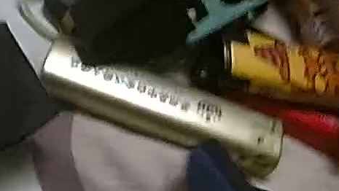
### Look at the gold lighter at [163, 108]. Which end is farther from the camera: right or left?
right

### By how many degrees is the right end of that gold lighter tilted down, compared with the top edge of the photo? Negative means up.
18

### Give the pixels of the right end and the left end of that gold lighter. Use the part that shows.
[284, 145] and [42, 68]

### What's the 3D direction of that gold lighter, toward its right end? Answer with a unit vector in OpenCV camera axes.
(0.93, 0.30, 0.23)

